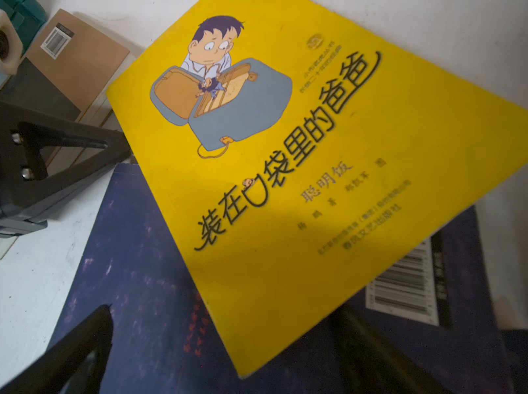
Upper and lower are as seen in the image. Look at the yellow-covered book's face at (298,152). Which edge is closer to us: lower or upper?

Lower

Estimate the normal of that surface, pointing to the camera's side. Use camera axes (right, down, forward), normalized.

[-0.17, -0.29, -0.94]

